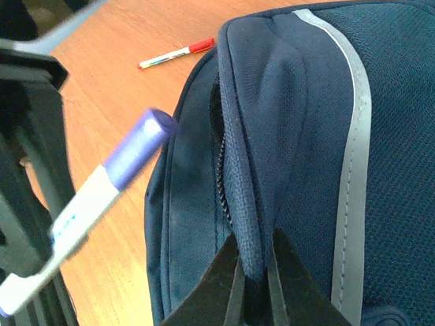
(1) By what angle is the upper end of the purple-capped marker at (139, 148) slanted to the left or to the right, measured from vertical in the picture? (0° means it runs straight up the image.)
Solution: 38° right
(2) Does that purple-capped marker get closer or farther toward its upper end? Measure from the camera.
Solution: closer
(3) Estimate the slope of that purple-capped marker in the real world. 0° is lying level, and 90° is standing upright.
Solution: 19°
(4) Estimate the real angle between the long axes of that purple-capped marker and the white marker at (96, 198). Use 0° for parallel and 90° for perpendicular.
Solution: 3°
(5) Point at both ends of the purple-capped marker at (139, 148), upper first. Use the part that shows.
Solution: (166, 113) and (110, 185)
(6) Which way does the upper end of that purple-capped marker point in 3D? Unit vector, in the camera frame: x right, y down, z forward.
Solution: [0.61, -0.66, -0.44]
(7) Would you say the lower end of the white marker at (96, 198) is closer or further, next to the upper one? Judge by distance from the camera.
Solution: further
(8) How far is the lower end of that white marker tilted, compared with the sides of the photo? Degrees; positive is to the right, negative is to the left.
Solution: -38
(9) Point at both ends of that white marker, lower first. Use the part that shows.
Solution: (4, 317) and (163, 111)
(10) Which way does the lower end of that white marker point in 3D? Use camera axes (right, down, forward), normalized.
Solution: [-0.61, 0.69, 0.39]
